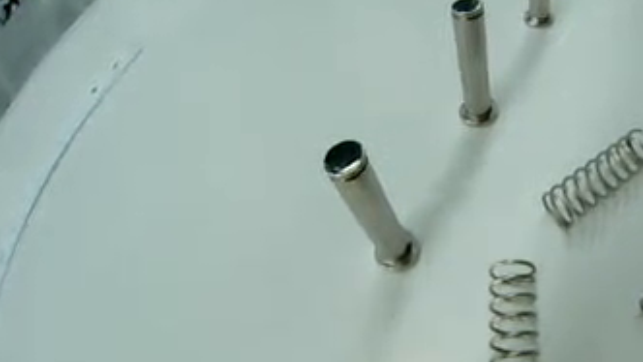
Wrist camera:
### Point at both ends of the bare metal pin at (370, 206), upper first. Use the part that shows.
(336, 145) and (407, 267)

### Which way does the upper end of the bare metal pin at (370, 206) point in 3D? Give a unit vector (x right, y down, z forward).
(-0.39, -0.56, -0.73)

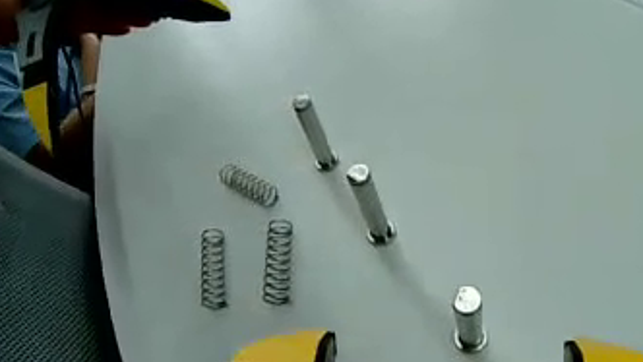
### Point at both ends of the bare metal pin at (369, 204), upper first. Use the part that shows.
(354, 165) and (386, 243)

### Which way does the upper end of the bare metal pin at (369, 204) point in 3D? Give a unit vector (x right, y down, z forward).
(-0.31, -0.61, -0.73)

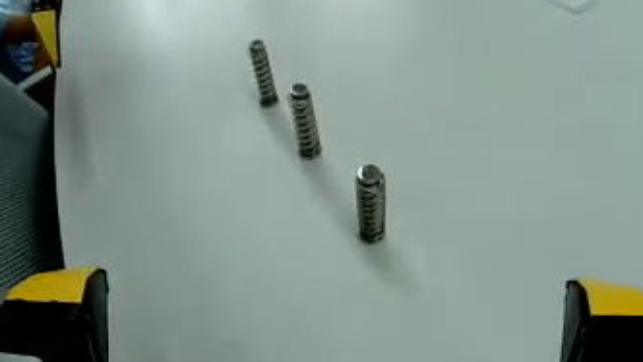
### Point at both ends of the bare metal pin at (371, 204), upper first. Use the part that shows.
(369, 165) and (372, 242)

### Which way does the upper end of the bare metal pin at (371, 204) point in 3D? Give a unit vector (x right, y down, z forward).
(-0.11, -0.66, -0.74)

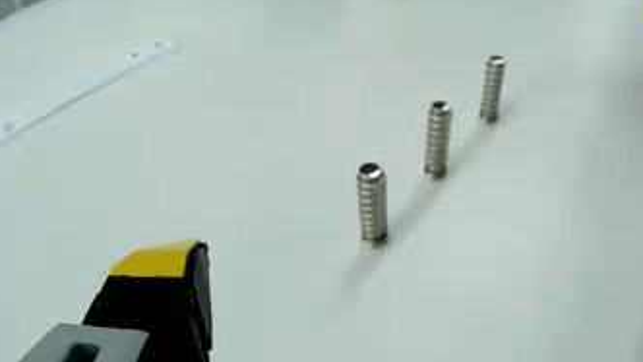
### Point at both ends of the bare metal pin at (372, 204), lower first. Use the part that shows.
(375, 245) and (370, 163)

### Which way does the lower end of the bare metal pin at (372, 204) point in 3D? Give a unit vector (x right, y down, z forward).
(0.10, 0.72, 0.69)

